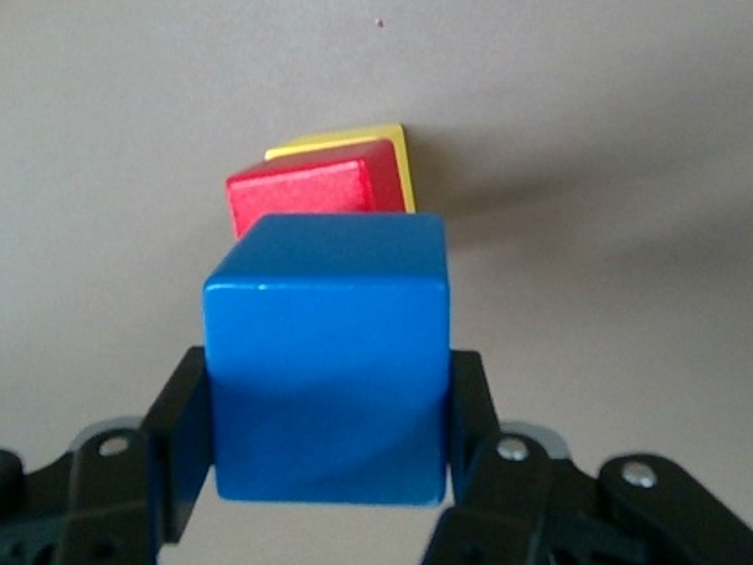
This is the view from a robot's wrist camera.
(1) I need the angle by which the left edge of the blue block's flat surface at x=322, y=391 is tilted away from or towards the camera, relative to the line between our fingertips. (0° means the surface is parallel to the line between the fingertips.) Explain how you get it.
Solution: Normal (right, down, forward): [-0.05, 0.32, -0.95]
Line between the fingertips: [1.00, -0.01, -0.01]
Result: 3° away.
